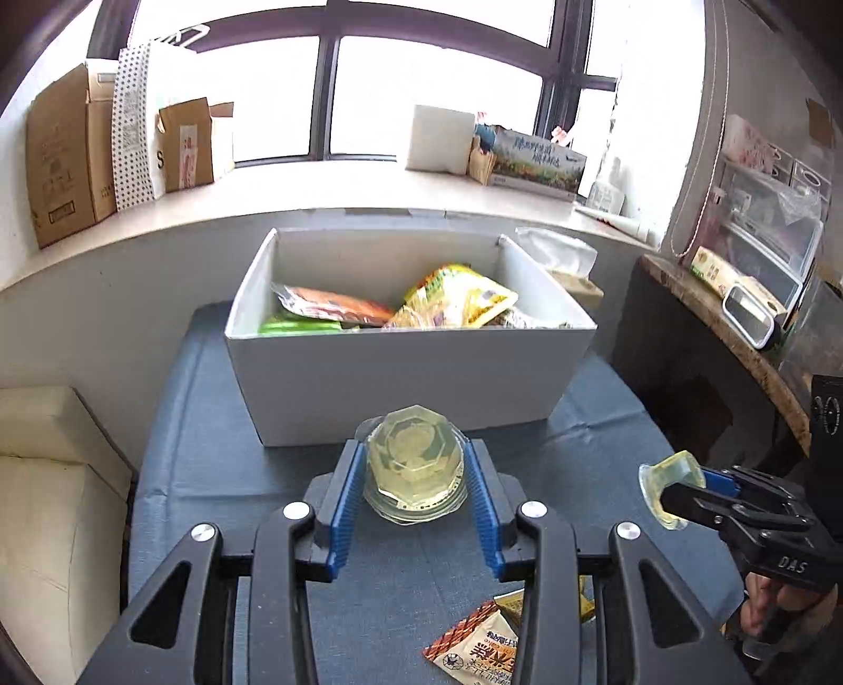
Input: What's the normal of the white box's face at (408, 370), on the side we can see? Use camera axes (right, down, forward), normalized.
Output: [0.22, 0.63, -0.75]
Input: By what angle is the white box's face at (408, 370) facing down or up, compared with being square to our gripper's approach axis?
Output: 28 degrees down
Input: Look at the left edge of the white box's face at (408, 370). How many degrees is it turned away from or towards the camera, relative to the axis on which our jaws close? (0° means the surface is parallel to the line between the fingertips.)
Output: 12 degrees towards the camera
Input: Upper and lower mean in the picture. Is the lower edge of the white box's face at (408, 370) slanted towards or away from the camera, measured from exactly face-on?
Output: away from the camera
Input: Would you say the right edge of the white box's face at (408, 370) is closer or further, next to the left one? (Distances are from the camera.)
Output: further
